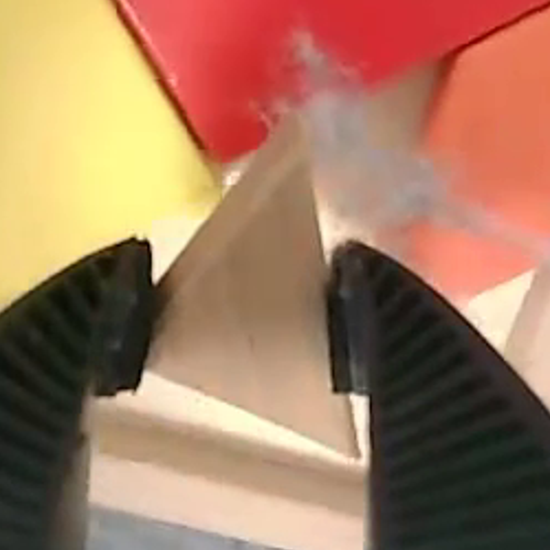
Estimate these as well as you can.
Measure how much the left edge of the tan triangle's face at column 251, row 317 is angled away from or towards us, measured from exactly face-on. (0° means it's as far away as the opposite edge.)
Away by 1°
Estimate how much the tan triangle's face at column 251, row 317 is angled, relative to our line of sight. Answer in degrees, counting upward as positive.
-26
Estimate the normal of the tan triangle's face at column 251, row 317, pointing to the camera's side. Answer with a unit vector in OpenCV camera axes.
[0.00, 0.41, -0.91]
